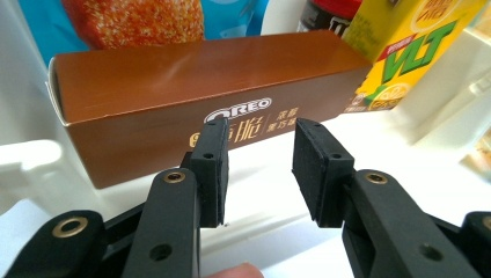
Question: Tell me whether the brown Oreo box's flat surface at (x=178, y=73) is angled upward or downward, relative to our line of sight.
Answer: up

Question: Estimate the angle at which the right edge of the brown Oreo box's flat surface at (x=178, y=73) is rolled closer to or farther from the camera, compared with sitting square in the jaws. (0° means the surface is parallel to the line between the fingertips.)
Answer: 12° farther

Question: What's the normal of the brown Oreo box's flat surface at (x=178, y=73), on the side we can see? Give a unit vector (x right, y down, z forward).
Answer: (0.20, -0.61, -0.76)

